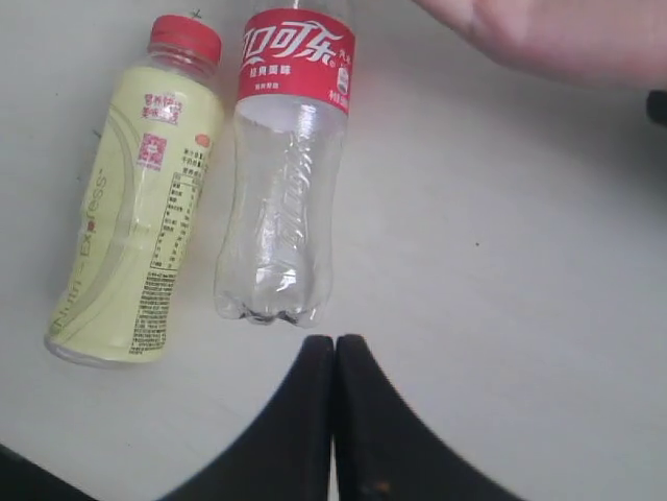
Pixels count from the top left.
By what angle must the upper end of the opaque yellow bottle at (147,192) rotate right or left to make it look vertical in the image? Turn it left by 17°
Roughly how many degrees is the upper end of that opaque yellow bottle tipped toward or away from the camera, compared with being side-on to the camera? Away by 4°
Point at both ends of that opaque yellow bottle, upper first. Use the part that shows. (197,22) and (94,365)
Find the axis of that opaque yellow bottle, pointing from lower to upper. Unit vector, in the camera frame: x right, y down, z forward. [0.26, -0.96, 0.05]
